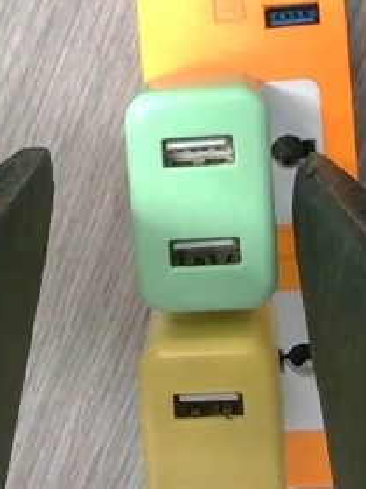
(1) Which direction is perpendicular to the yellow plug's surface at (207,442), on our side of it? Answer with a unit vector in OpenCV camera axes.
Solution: [-0.05, 0.27, -0.96]
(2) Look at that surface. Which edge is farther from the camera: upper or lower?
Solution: The lower edge.
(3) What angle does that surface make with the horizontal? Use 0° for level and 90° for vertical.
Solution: 3 degrees.
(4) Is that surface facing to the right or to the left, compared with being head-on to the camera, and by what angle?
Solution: 2 degrees to the left.
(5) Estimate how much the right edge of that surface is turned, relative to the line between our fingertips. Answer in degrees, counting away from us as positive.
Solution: -3
